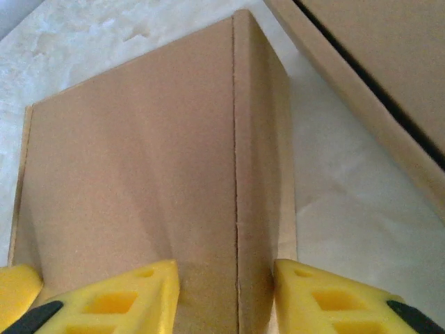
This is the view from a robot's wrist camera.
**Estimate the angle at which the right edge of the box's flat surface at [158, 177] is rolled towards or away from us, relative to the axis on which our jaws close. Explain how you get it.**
Normal (right, down, forward): [-0.49, -0.16, -0.85]
Line between the fingertips: [1.00, 0.00, 0.00]
Result: Towards us by 30°.

